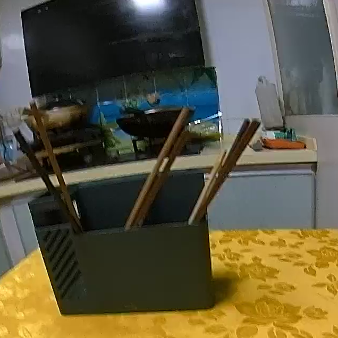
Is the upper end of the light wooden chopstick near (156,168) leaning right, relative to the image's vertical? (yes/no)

Yes

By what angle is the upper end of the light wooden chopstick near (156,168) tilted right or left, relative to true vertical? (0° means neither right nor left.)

Right by 35 degrees

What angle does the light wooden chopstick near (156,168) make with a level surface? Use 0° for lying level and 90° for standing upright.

54 degrees

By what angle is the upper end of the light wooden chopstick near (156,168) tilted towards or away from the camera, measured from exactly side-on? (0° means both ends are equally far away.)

Away from the camera by 3 degrees

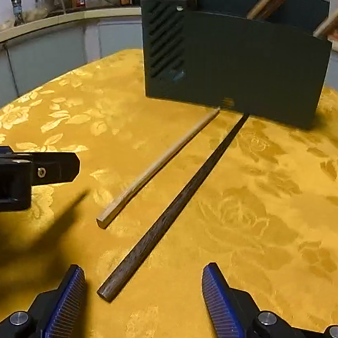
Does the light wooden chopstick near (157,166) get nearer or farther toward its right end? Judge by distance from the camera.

Farther

